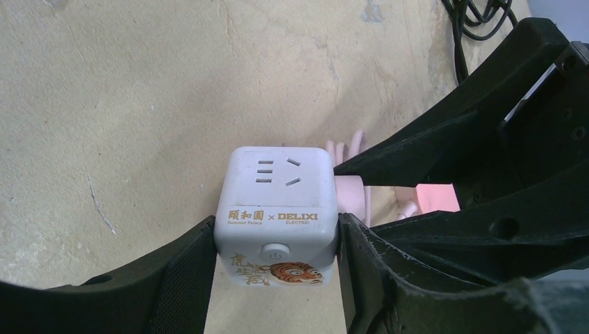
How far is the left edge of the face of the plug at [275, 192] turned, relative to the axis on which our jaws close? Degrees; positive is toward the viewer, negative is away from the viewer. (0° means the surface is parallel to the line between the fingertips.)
0
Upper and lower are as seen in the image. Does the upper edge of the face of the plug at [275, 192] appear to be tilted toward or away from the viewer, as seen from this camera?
away from the viewer
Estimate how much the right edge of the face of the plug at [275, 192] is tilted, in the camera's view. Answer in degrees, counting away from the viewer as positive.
-4
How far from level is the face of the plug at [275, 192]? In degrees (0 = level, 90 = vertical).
50°
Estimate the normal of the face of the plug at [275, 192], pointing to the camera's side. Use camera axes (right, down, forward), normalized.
(-0.01, -0.65, -0.76)
